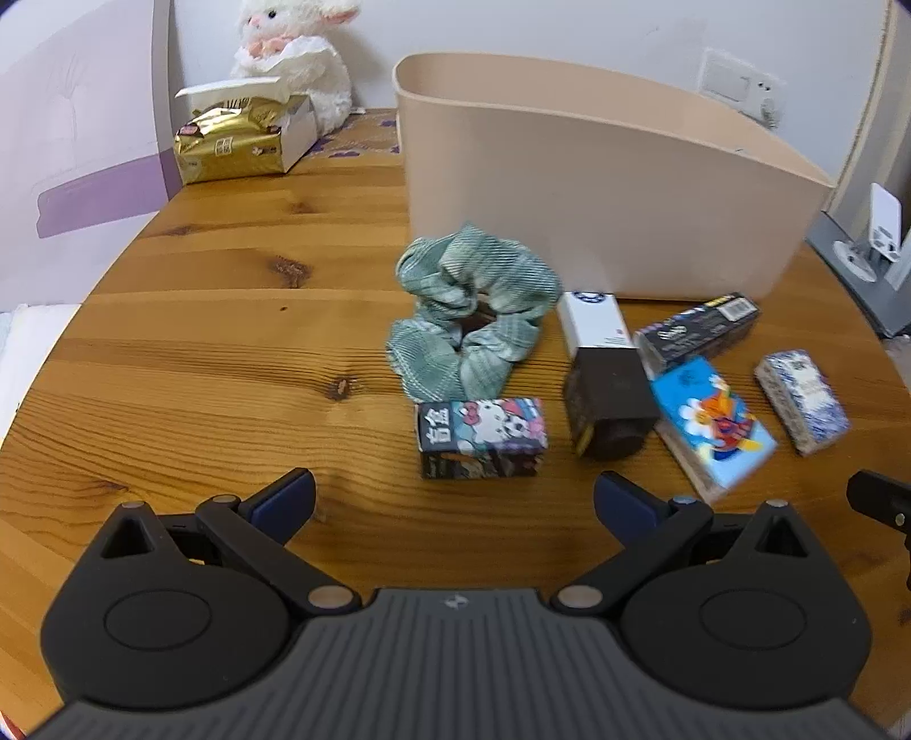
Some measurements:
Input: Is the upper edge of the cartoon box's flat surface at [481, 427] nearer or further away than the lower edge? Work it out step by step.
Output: Normal (right, down, forward): [0.04, -0.61, -0.79]
Result: further away
